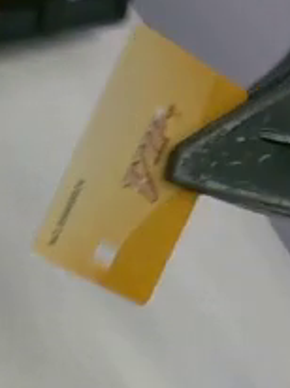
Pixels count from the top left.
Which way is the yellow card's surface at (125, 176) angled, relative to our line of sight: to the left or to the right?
to the right
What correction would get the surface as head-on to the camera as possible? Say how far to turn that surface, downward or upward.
turn it 4 degrees downward
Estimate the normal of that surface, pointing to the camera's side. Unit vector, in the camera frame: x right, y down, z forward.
x=0.42, y=-0.03, z=-0.91
